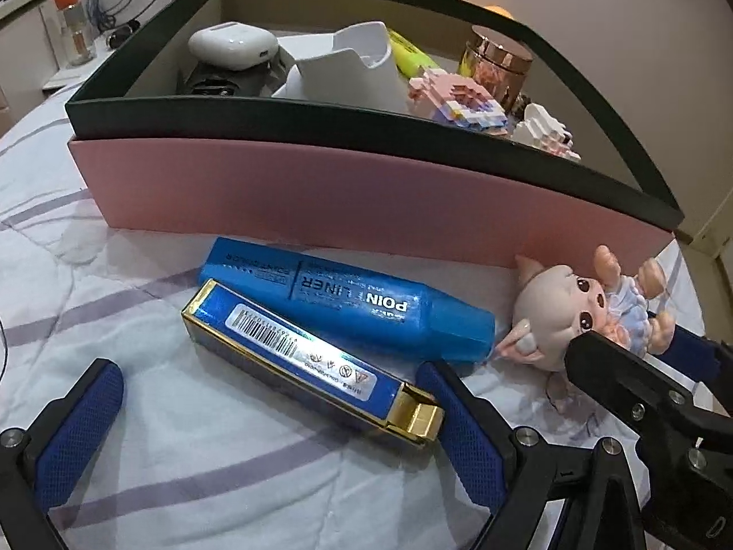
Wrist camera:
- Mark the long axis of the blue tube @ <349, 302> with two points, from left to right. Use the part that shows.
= <205, 254> and <492, 347>
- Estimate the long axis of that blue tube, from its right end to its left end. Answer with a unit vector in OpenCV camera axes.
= [-0.95, -0.30, -0.09]
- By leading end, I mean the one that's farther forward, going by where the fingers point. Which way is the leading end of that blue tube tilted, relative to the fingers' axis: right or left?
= Left
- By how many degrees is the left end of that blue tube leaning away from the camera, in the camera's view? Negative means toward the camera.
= -5
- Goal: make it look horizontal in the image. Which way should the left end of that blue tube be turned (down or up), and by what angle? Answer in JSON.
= {"turn": "down", "degrees": 18}
